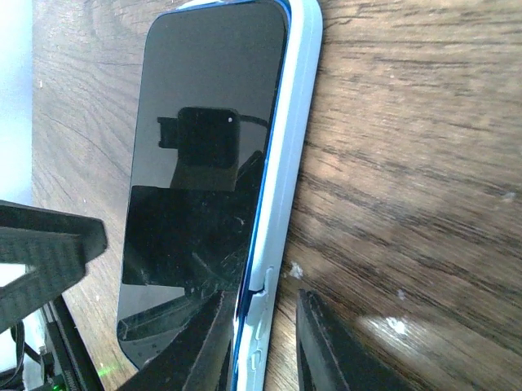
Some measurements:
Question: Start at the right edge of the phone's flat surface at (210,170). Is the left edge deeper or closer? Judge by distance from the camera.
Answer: deeper

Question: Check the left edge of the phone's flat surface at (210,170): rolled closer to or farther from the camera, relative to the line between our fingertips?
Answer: farther

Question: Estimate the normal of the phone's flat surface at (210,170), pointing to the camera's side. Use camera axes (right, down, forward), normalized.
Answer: [-0.62, 0.04, -0.78]

